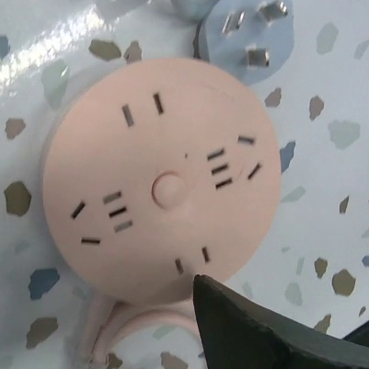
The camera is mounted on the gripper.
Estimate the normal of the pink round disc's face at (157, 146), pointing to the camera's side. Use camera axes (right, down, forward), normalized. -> x=0.37, y=0.16, z=-0.91
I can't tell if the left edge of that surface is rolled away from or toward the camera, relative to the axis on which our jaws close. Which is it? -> Toward
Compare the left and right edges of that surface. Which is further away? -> Right
